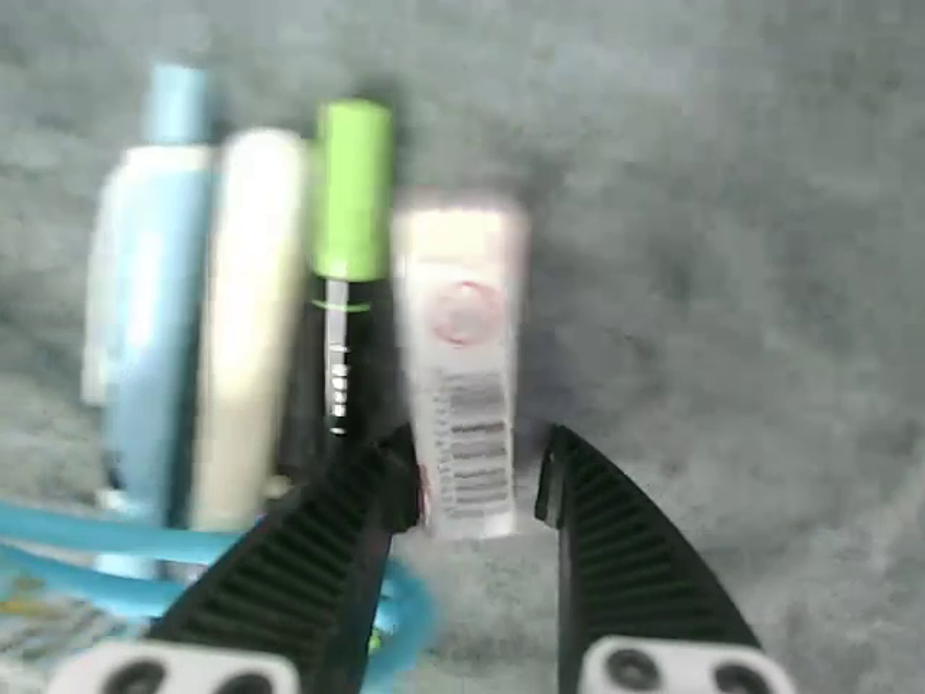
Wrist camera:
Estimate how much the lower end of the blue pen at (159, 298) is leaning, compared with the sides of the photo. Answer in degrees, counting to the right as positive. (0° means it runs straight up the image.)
-6
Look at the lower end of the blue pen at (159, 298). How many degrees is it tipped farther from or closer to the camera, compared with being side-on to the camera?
farther by 26 degrees
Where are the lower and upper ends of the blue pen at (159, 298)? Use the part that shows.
(133, 526) and (185, 68)
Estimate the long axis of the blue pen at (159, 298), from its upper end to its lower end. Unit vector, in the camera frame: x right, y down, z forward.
(-0.28, 0.88, 0.38)
